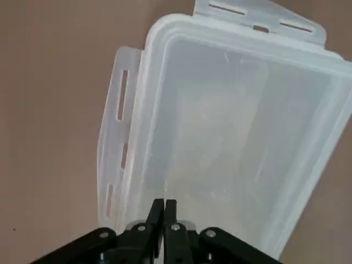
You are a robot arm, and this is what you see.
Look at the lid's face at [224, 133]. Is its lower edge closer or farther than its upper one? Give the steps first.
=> Normal (right, down, forward): x=-0.02, y=0.29, z=-0.96
Result: farther
